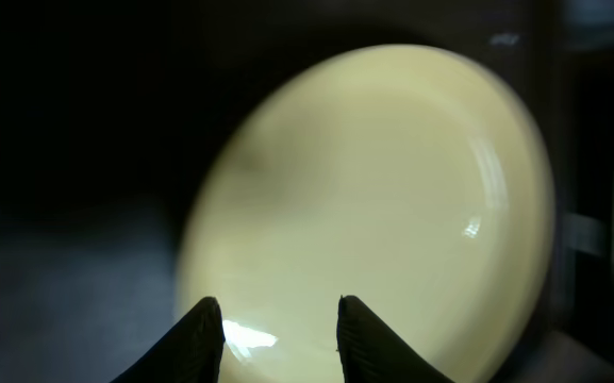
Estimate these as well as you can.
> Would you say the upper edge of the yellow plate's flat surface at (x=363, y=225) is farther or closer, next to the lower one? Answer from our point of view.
closer
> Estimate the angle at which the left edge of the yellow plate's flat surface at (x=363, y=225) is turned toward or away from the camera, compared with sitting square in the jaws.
toward the camera by 19°
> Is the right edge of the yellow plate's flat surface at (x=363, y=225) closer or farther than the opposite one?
farther
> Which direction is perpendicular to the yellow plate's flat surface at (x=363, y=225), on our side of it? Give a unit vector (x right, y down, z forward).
x=0.41, y=0.18, z=-0.90
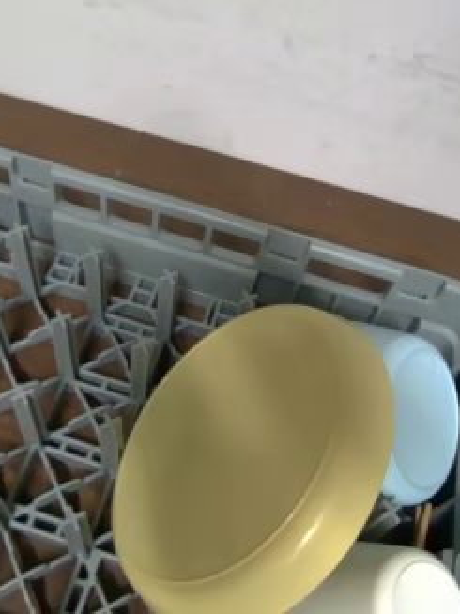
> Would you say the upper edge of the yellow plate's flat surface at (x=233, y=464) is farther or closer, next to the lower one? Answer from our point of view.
farther
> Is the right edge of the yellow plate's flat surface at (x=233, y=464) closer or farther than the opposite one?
closer
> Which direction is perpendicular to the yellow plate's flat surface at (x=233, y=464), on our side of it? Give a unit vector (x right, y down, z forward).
x=-0.63, y=-0.57, z=-0.53
